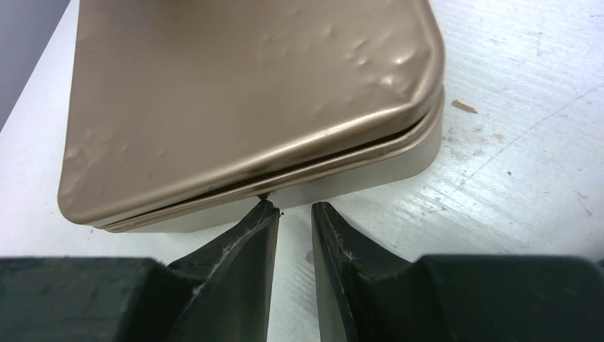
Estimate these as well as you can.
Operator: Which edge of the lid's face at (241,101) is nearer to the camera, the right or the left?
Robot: right
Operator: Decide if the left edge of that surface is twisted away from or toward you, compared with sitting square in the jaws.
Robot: away
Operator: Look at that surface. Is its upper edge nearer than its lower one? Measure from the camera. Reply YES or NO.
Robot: NO
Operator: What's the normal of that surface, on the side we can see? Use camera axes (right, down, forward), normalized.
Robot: x=-0.40, y=-0.23, z=-0.89
